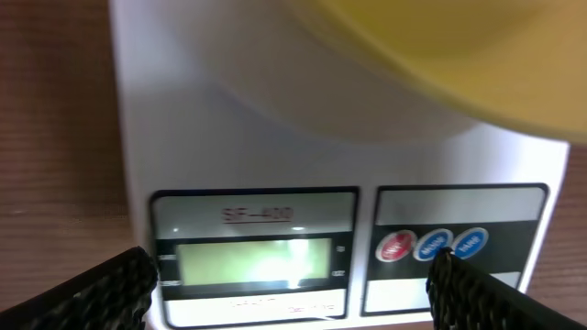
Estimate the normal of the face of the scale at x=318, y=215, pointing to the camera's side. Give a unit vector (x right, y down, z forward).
[0.12, 0.29, -0.95]

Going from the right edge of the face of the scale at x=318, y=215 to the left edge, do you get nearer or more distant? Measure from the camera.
Nearer

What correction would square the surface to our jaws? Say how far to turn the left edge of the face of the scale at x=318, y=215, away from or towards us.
Turn it 7 degrees away from us

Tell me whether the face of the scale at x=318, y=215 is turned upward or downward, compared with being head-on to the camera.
Down

